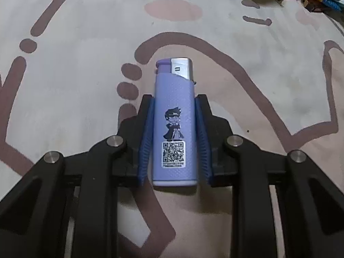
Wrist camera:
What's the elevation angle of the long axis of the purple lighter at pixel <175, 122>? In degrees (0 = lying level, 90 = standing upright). 2 degrees
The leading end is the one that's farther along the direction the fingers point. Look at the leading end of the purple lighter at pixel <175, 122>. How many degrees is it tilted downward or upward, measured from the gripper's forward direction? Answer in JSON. {"direction": "up", "degrees": 39}
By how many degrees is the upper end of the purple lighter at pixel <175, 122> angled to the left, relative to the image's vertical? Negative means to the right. -1
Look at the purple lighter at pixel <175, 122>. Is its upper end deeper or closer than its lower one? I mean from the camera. deeper
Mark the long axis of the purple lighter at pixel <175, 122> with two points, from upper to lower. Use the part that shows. <175, 57> and <174, 186>
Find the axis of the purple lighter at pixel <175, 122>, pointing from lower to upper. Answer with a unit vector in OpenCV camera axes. x=0.02, y=-0.97, z=0.23
